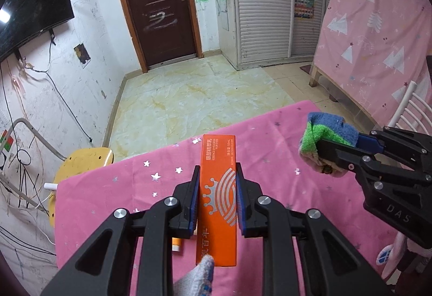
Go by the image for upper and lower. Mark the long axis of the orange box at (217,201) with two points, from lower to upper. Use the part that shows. (217,266) and (217,134)
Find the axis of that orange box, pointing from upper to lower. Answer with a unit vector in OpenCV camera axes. x=0.00, y=0.91, z=-0.41
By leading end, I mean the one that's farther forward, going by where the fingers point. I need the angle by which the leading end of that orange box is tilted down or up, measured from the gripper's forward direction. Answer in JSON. {"direction": "up", "degrees": 44}
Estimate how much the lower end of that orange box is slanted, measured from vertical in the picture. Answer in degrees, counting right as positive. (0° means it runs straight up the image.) 0
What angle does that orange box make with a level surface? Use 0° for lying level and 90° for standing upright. 11 deg
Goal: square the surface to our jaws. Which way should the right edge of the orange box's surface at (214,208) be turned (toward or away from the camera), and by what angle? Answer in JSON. {"turn": "none", "degrees": 0}
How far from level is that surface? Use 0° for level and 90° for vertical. 12 deg
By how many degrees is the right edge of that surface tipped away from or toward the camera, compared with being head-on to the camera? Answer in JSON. {"direction": "none", "degrees": 0}
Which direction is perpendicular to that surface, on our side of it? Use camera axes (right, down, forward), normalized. x=0.01, y=-0.41, z=-0.91
